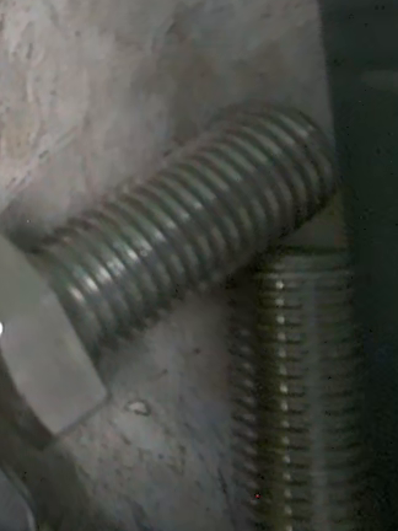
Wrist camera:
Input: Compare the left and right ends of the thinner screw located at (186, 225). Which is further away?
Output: Right.
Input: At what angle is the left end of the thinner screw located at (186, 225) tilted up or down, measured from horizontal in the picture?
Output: Down by 34°.
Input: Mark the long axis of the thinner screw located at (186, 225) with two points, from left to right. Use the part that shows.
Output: (61, 309) and (325, 132)
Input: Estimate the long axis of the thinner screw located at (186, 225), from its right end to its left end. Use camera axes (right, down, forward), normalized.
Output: x=-0.74, y=0.53, z=-0.42
